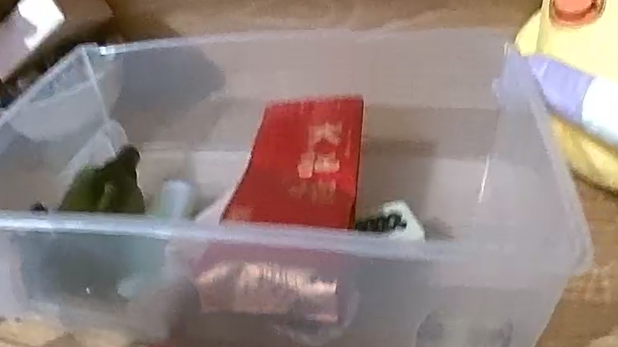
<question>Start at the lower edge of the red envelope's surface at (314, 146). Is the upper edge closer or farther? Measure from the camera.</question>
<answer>farther</answer>
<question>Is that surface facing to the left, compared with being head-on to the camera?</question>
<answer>yes</answer>
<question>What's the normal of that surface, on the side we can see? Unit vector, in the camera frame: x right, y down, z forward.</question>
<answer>[-0.24, -0.68, -0.69]</answer>
